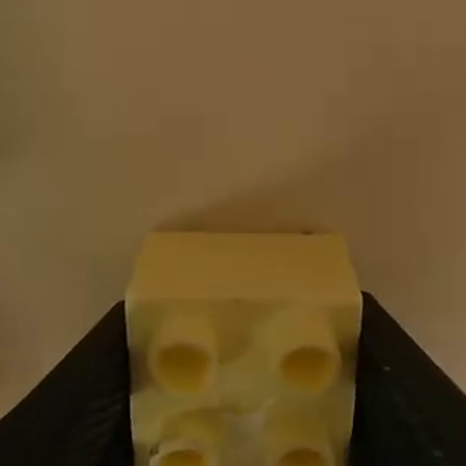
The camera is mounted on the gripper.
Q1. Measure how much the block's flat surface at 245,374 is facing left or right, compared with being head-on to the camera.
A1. 0 degrees

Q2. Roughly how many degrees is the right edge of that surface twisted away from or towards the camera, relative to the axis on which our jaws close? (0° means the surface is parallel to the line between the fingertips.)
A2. 0 degrees

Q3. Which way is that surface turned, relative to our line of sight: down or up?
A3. Down

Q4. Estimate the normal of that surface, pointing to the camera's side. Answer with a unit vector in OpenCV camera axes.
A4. (-0.02, 0.35, -0.94)

